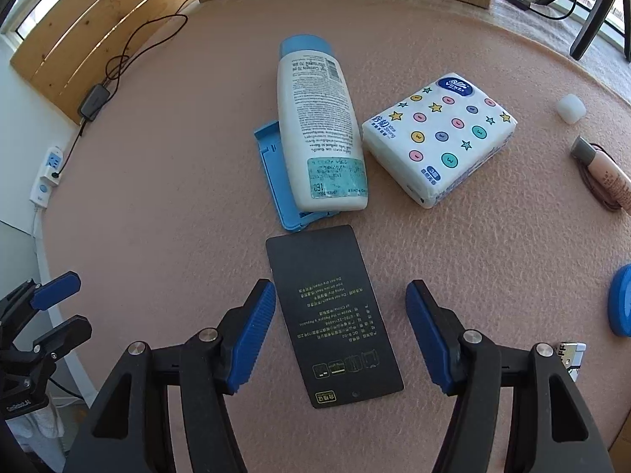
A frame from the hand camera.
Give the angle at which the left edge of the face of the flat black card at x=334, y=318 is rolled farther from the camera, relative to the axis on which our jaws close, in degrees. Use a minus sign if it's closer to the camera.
11

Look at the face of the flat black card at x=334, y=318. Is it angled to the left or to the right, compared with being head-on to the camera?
Left.

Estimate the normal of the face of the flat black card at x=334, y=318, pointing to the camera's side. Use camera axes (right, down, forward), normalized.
x=-0.27, y=-0.24, z=-0.93

